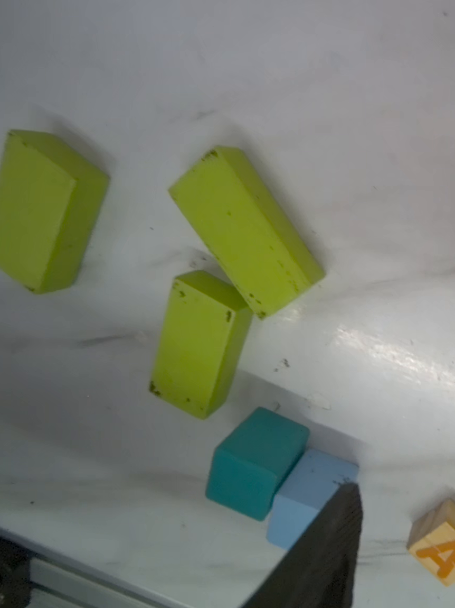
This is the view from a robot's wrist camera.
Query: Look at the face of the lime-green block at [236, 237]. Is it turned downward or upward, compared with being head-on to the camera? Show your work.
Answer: Normal (right, down, forward): (-0.58, 0.28, -0.76)
Result: downward
